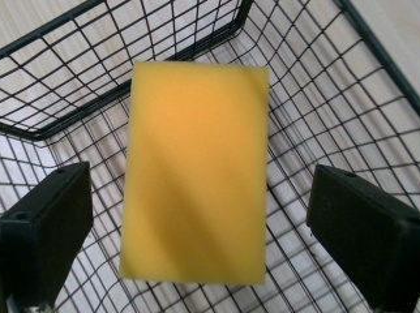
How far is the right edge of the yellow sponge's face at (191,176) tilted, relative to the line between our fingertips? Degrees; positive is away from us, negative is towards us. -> 0
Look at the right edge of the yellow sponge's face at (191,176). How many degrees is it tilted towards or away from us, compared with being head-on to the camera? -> 4 degrees away.
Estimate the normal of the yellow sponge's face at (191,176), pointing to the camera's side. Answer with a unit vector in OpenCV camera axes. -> (0.14, -0.10, -0.99)
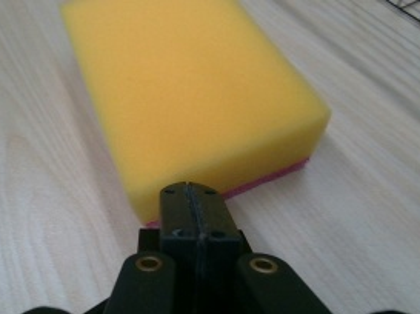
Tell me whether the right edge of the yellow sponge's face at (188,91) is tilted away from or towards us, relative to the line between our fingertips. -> Towards.
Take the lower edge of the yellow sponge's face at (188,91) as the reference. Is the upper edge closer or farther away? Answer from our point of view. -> Farther away.
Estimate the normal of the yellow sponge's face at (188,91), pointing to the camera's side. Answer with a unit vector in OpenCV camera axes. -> (-0.01, -0.49, -0.87)
